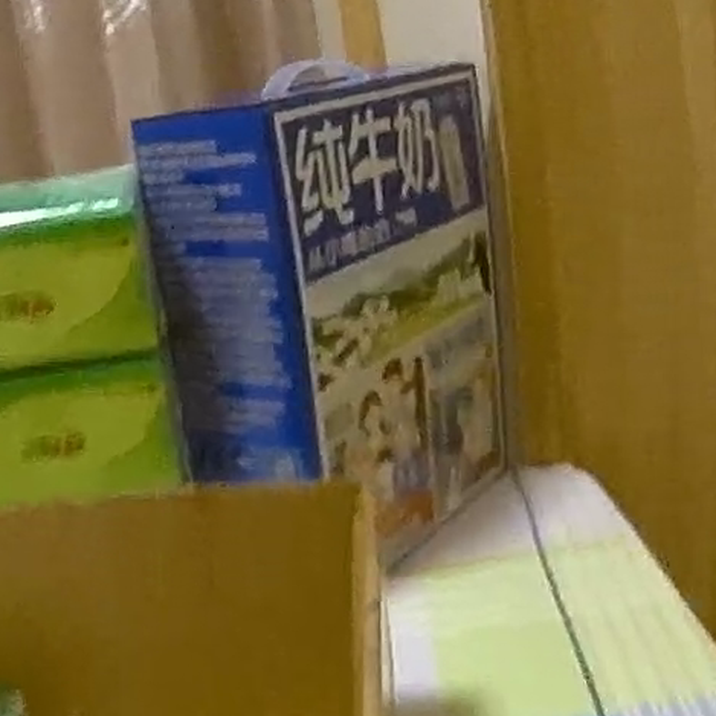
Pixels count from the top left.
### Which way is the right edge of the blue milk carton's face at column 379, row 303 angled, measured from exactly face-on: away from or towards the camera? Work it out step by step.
Normal (right, down, forward): x=0.83, y=0.08, z=-0.55
Result: away from the camera

